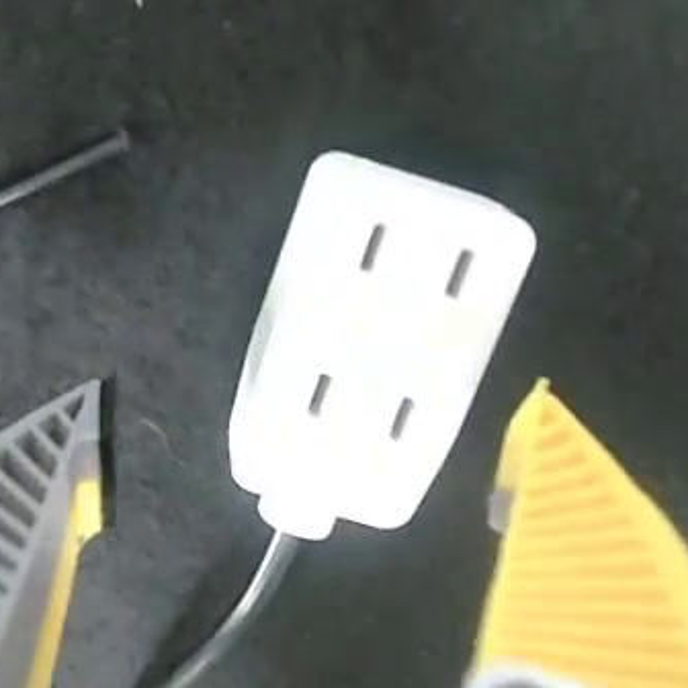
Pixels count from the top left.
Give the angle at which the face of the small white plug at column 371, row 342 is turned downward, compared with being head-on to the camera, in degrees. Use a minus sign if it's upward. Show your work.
Normal (right, down, forward): x=0.06, y=0.36, z=-0.93
Result: 21

